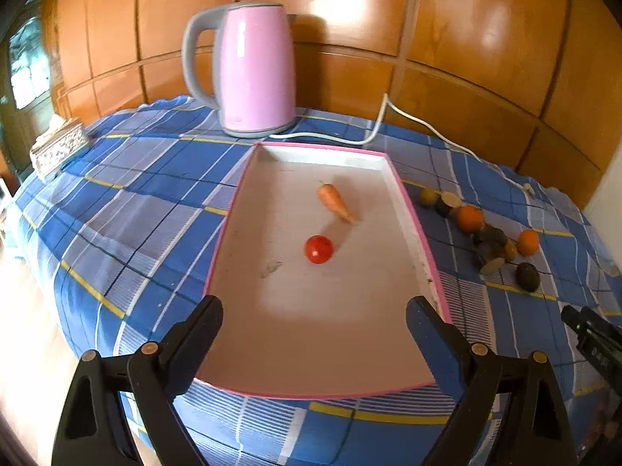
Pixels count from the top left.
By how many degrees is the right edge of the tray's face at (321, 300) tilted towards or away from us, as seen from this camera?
Away from us by 7°.
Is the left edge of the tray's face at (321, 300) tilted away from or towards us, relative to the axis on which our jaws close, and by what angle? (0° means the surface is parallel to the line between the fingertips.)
Towards us by 4°.
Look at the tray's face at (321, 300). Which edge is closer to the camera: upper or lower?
The lower edge.
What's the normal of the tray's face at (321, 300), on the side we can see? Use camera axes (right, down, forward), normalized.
[0.08, -0.67, -0.74]
